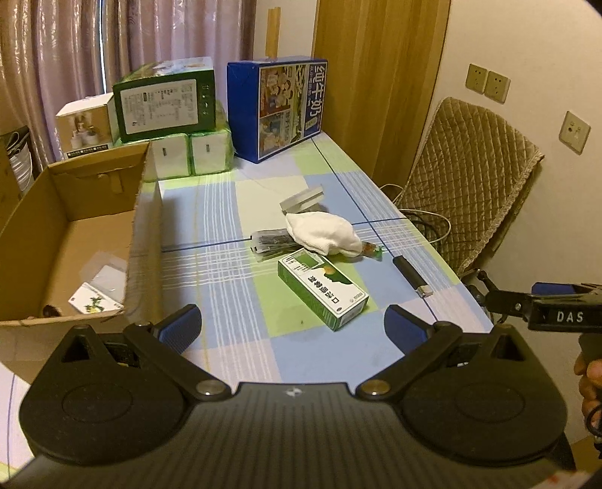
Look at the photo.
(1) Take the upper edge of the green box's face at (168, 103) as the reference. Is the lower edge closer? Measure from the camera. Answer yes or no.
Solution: no
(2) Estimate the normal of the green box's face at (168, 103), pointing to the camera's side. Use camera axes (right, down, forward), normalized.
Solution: x=0.30, y=0.67, z=-0.68
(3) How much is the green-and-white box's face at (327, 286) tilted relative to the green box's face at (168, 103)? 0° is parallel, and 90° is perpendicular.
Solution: 89 deg
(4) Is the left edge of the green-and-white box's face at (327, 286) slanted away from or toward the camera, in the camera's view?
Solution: toward the camera
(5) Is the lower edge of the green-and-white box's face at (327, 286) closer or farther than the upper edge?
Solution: closer
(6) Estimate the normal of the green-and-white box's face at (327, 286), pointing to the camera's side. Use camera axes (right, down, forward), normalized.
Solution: x=0.09, y=-0.75, z=-0.66
